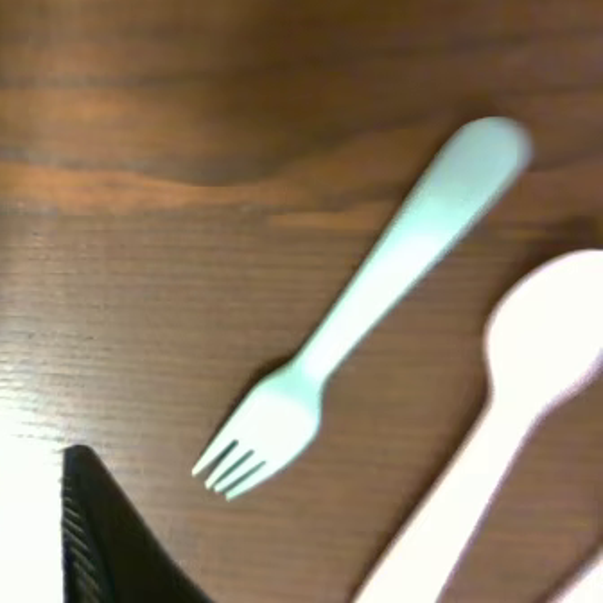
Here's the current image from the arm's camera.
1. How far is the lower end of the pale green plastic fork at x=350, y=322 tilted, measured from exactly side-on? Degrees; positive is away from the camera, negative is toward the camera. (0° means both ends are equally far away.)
-7
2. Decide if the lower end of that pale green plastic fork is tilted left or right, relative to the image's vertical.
left
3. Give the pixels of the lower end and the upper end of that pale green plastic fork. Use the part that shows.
x=216, y=493 and x=508, y=120
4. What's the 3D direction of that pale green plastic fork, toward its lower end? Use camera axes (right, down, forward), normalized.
(-0.57, 0.81, -0.10)
